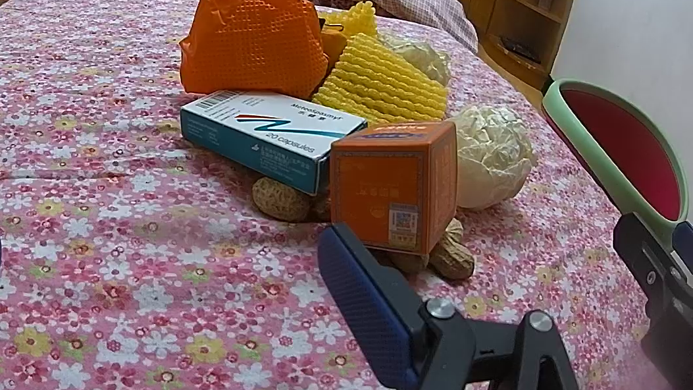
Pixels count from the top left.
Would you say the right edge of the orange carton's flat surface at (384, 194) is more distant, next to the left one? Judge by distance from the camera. no
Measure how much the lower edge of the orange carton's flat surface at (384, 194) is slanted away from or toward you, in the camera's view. 18 deg away from me
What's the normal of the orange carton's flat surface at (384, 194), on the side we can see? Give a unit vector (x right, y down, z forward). [-0.38, 0.29, -0.88]
